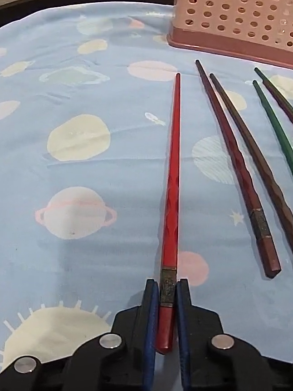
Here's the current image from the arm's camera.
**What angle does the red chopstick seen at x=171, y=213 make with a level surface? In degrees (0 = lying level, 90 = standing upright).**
2 degrees

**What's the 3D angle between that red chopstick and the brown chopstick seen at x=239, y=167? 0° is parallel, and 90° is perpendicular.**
9 degrees

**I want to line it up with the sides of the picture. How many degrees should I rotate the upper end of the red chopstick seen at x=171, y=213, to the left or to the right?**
turn it to the left by 3 degrees

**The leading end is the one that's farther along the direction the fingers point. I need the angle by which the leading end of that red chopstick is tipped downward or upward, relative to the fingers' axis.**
upward by 38 degrees

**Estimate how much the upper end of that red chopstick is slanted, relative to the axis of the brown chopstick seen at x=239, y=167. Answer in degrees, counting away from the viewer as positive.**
3

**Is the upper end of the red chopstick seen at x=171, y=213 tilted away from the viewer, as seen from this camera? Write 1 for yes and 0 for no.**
1

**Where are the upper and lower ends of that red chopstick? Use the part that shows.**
x=178, y=73 and x=164, y=353

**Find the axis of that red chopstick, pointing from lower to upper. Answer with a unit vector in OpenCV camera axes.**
(0.10, -0.76, 0.65)

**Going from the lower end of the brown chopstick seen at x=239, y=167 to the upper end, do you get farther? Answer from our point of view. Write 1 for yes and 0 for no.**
1

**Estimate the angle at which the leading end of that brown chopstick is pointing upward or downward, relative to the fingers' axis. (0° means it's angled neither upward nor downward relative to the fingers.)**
upward by 40 degrees

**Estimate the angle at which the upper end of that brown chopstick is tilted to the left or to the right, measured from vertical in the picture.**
to the left by 20 degrees

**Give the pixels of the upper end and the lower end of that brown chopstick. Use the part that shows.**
x=196, y=60 and x=274, y=277

